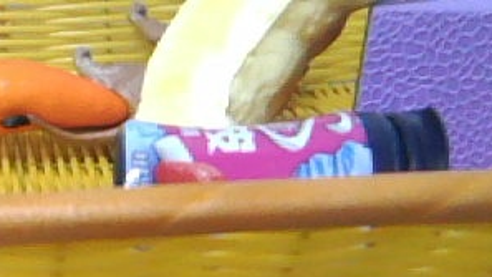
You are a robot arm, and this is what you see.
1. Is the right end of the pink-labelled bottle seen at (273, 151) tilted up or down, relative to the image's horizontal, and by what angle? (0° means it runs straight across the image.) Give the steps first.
Ends: right (450, 138); left (116, 162)
Result: Up by 4 degrees.
